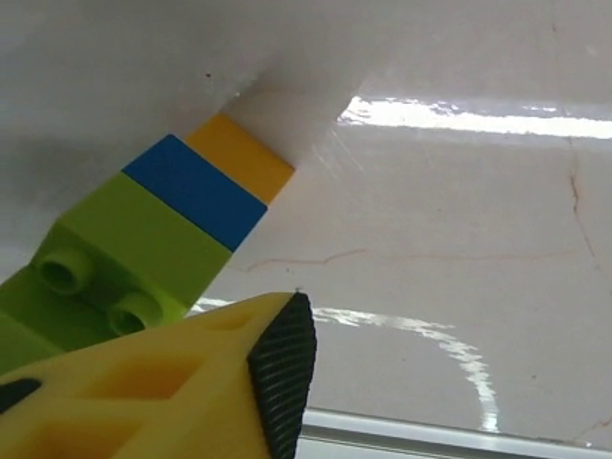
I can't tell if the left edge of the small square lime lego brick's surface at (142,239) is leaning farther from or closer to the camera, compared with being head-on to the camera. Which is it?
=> closer to the camera
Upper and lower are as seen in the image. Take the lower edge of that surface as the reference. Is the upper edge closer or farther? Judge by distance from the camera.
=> farther
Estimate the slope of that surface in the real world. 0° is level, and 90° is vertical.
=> 81 degrees
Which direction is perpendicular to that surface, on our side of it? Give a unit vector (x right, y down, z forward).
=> (0.37, -0.50, -0.78)
